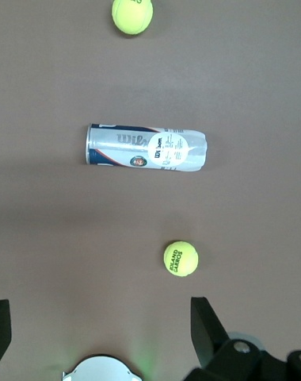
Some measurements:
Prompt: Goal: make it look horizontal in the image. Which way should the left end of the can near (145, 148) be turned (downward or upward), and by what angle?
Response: turn it downward by 4°

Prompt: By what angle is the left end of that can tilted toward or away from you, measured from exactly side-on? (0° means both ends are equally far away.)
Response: toward me by 4°

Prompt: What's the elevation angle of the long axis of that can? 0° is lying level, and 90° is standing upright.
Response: 0°

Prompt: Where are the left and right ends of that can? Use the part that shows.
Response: (86, 144) and (206, 152)

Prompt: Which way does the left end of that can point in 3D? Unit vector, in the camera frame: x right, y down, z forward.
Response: [-0.99, -0.07, -0.10]

